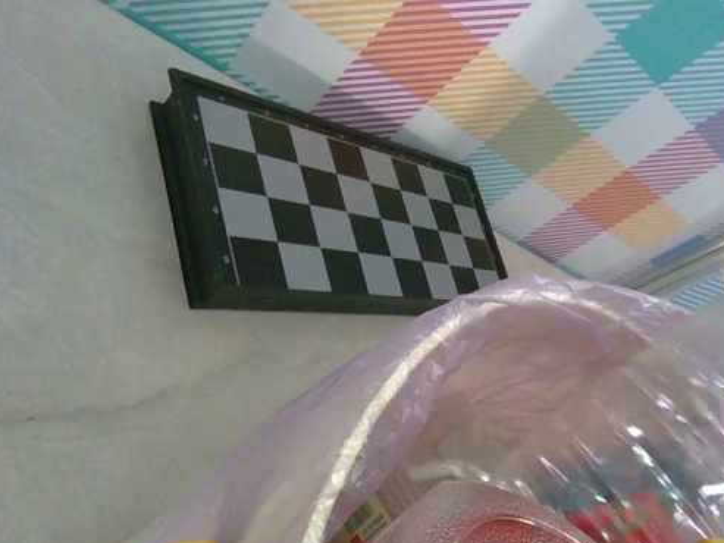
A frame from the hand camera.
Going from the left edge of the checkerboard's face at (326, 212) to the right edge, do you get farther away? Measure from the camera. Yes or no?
yes
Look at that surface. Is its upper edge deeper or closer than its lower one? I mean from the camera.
deeper
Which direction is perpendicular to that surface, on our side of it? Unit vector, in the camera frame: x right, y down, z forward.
[0.60, -0.44, -0.67]
